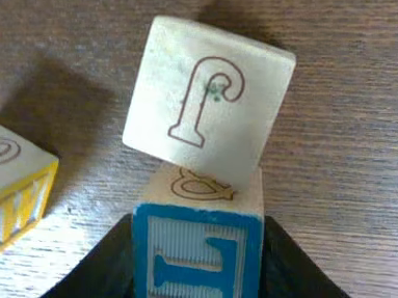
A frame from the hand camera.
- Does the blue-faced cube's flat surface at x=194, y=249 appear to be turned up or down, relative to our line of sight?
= Down
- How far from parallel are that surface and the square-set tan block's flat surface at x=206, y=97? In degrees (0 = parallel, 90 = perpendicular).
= 7 degrees
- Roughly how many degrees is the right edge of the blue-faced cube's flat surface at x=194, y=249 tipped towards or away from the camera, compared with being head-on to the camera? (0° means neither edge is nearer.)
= Towards the camera by 9 degrees
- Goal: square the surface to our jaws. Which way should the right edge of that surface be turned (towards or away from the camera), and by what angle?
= Turn it away from the camera by 7 degrees
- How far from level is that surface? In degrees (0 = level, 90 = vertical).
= 6 degrees
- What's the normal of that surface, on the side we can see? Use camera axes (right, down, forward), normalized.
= x=-0.13, y=0.29, z=-0.95
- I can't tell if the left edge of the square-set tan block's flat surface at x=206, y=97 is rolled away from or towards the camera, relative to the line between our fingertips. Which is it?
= Away from the camera
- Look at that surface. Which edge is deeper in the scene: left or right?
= The left edge
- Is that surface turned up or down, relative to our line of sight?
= Down
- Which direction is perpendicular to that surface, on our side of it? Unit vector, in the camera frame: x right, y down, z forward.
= x=-0.24, y=0.33, z=-0.91
